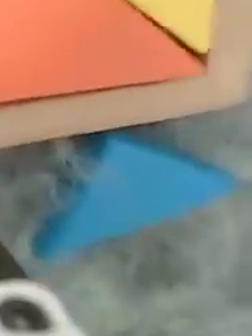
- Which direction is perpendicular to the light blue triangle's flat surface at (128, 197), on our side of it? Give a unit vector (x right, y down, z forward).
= (0.38, 0.53, -0.75)
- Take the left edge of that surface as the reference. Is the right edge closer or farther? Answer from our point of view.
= Farther
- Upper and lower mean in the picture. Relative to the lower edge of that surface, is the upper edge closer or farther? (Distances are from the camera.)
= Closer
